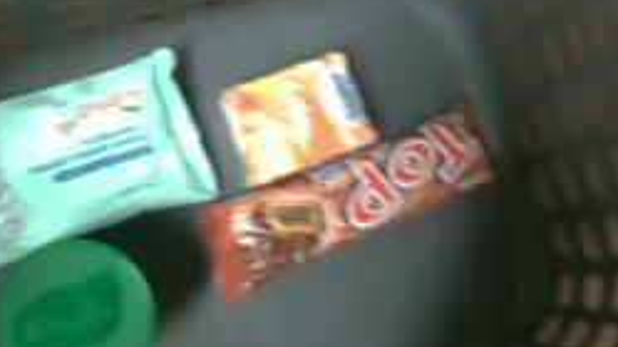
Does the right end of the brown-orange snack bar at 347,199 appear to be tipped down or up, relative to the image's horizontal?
up
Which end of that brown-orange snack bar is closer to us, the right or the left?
left
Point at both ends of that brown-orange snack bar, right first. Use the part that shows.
486,139 and 206,259
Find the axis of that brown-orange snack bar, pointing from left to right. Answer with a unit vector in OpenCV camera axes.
x=0.88, y=-0.36, z=0.30
